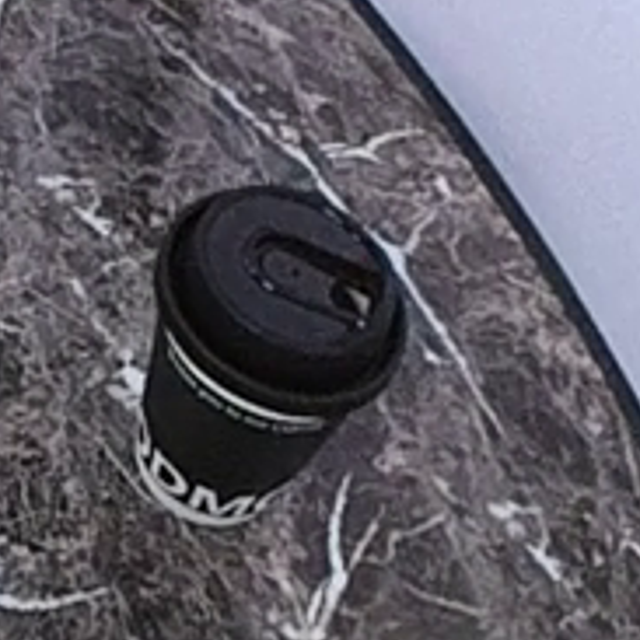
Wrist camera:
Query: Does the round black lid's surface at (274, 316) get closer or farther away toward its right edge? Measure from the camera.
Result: Farther away
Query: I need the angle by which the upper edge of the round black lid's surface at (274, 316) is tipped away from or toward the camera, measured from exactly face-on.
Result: 39 degrees away
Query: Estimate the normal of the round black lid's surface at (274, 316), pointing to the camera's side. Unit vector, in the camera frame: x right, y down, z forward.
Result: x=0.35, y=-0.59, z=-0.73
